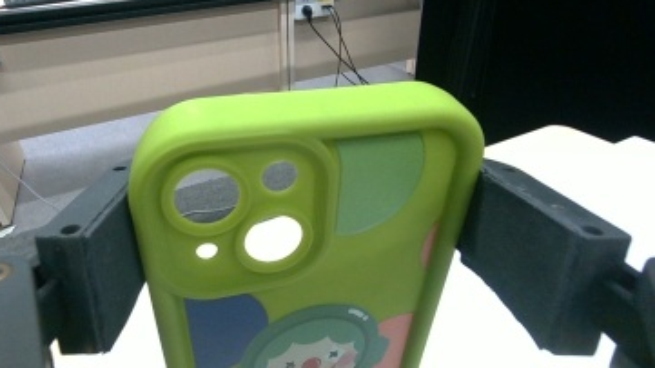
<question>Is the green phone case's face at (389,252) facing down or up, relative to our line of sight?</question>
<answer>Down.</answer>
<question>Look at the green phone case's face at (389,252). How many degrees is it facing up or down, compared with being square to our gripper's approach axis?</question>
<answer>6 deg down.</answer>
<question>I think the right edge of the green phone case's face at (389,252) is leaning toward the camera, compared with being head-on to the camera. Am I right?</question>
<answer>No.</answer>
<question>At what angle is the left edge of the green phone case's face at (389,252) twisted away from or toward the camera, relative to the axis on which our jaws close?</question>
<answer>10 deg toward the camera.</answer>
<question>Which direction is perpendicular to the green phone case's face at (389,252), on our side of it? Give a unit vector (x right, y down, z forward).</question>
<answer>x=0.29, y=0.48, z=-0.83</answer>
